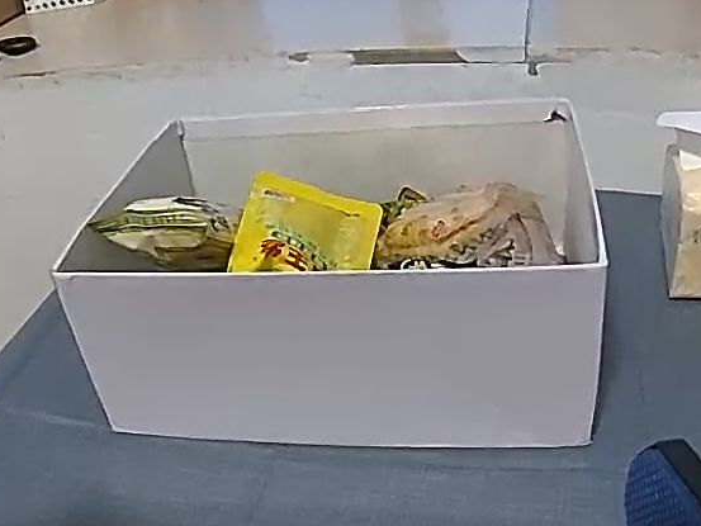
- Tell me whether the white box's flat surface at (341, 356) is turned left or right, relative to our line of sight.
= Left.
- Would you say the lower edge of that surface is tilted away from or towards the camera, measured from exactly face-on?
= Away.
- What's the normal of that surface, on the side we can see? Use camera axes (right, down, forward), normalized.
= x=-0.14, y=0.57, z=-0.81
